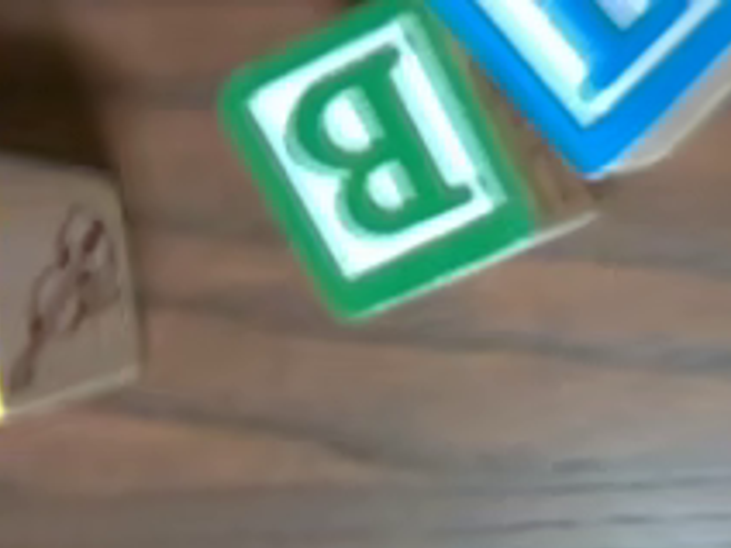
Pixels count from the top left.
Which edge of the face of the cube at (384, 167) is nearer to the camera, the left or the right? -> Right.
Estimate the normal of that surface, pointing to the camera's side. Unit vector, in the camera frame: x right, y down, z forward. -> (-0.43, 0.15, -0.89)
